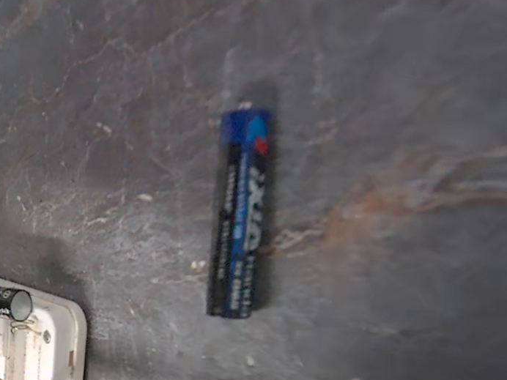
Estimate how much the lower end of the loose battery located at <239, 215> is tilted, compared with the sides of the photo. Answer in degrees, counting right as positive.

-7

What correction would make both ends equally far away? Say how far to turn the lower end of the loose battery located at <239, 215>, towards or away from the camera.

Turn it 1 degree away from the camera.

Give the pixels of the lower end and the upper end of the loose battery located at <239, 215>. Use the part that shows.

<227, 318> and <252, 103>

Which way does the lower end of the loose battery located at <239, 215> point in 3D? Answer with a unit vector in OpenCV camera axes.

x=-0.07, y=1.00, z=-0.06

